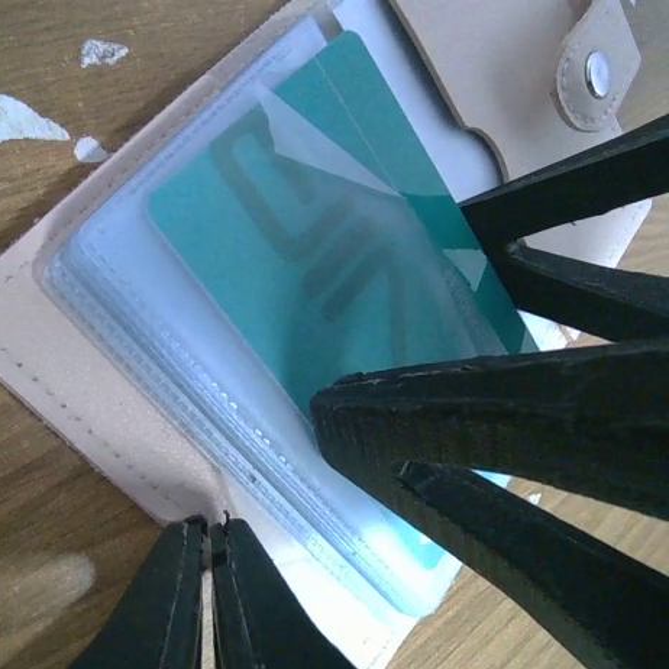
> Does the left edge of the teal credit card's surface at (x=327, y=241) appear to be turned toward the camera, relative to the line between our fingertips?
yes
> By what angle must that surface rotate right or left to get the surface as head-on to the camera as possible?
turn it 37 degrees left
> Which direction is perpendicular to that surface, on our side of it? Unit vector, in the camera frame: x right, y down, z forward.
(0.61, -0.06, -0.79)
